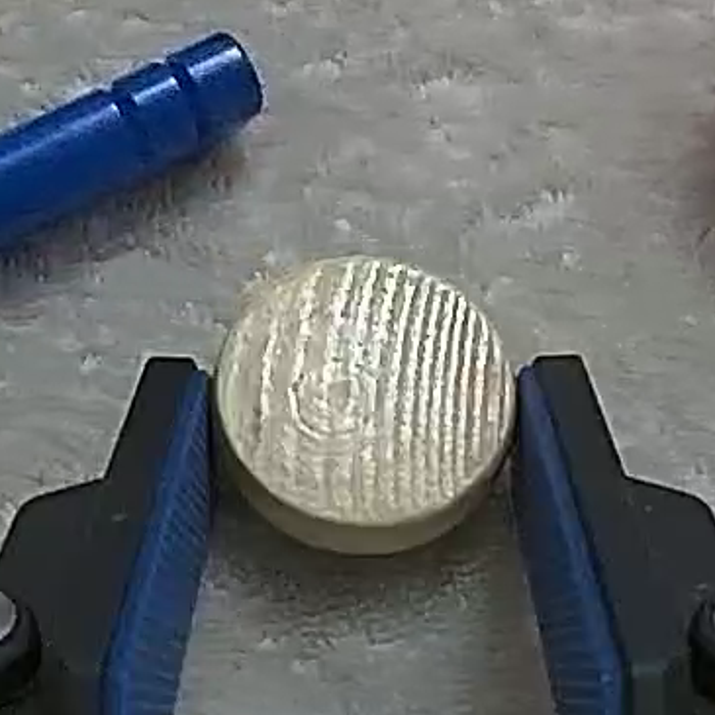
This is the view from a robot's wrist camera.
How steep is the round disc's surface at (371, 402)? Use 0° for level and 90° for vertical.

3 deg.

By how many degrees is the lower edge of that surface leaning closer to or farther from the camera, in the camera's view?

25 deg closer to the camera.

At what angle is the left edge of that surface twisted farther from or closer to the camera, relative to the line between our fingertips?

1 deg closer to the camera.

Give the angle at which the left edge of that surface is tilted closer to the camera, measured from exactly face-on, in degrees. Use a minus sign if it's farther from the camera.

2

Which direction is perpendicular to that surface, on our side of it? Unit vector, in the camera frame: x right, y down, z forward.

[0.03, -0.46, -0.89]

